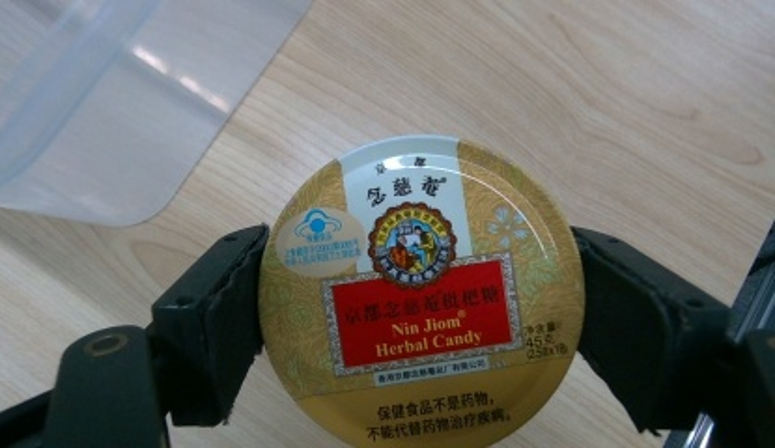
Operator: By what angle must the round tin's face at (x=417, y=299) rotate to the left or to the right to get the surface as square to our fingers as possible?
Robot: 0 deg
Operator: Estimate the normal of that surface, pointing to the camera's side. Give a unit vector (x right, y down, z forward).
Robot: x=0.02, y=0.01, z=-1.00
